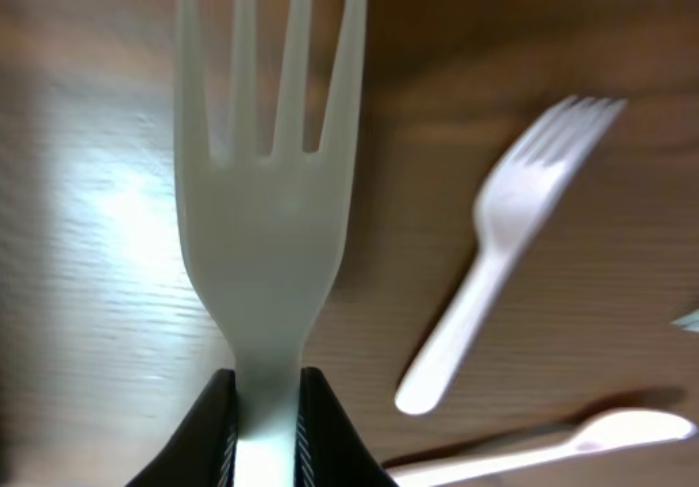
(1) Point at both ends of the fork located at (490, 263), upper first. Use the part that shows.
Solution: (579, 89) and (411, 416)
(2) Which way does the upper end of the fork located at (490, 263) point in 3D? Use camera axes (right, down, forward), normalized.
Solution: [0.25, -0.84, -0.49]
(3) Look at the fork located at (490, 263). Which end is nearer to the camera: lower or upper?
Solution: Upper.
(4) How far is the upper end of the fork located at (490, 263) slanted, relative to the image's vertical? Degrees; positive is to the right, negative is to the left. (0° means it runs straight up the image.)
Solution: 27
